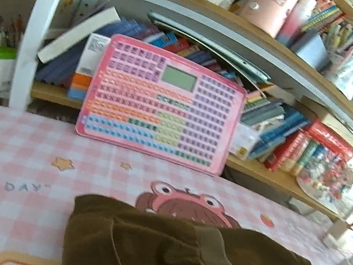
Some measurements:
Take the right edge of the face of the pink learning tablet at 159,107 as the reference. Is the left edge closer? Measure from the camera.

yep

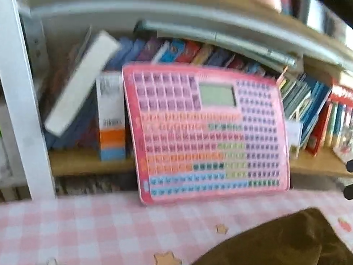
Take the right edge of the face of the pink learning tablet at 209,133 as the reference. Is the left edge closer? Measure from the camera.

yep

